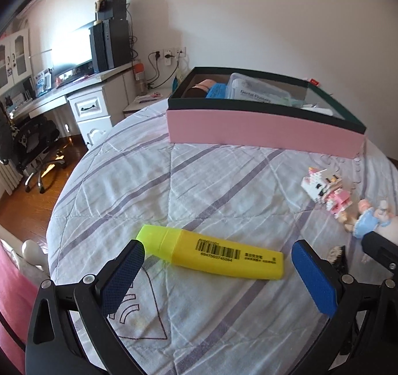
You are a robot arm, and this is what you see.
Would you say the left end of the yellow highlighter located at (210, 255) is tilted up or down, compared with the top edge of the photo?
Up
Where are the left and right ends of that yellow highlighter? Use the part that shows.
(137, 233) and (285, 268)
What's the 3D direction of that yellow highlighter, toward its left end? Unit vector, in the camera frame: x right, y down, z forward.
(-0.96, -0.23, 0.15)
